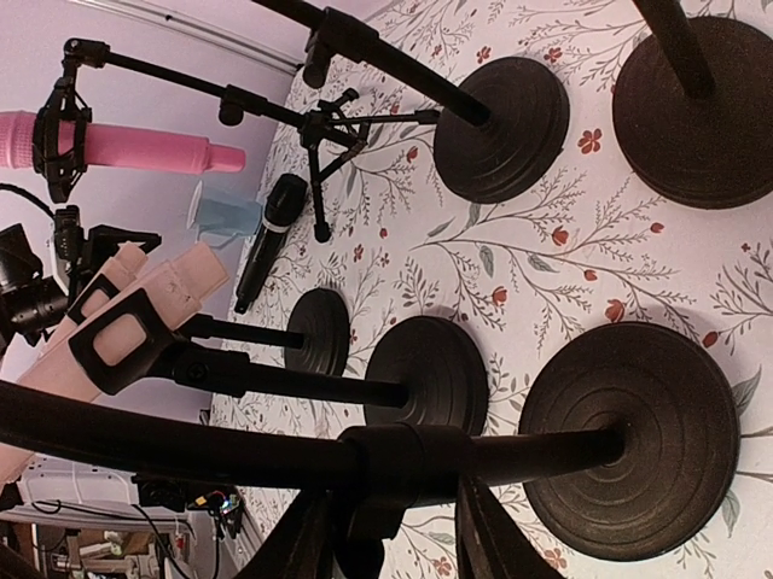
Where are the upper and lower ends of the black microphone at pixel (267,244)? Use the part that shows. (298,176) and (239,313)
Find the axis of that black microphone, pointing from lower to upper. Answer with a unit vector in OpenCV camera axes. [0.48, -0.71, -0.51]
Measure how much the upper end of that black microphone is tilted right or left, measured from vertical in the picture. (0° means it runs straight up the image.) right by 23°
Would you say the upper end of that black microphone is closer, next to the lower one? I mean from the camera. yes
